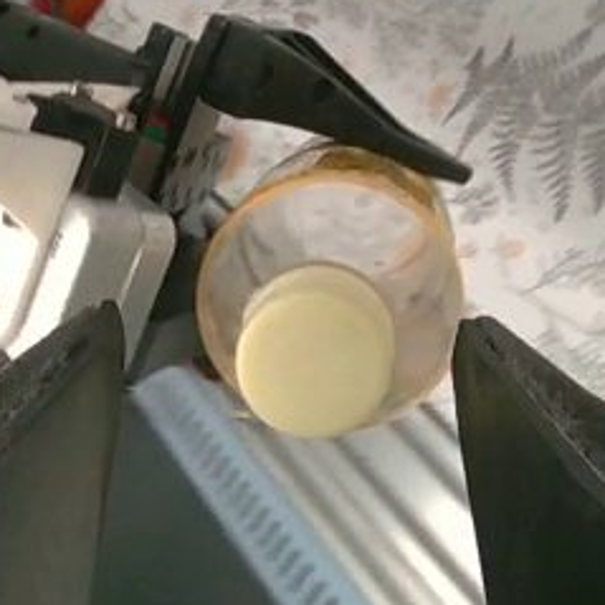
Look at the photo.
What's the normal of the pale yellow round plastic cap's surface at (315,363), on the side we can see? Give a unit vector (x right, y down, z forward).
x=-0.12, y=0.16, z=-0.98
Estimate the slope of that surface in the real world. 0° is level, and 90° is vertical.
40 degrees
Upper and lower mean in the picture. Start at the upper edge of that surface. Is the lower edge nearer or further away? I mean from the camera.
further away
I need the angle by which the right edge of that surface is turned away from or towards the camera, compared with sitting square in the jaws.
towards by 7 degrees
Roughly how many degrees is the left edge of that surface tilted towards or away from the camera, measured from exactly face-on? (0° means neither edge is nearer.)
away by 6 degrees
